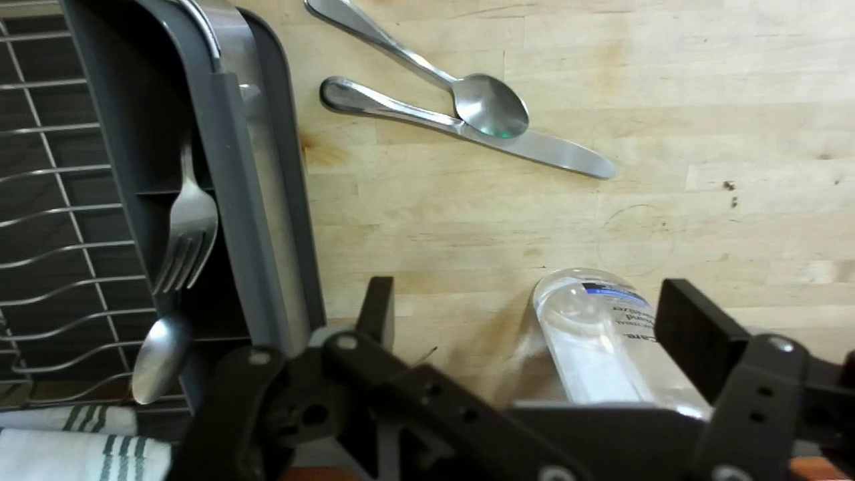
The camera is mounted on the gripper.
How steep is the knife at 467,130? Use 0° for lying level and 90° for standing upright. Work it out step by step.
Ends: right 615,171; left 320,89
Axis, left to right (right, down, forward): [0.97, 0.24, 0.09]
Up: [-0.02, 0.37, -0.93]
Result: 1°.
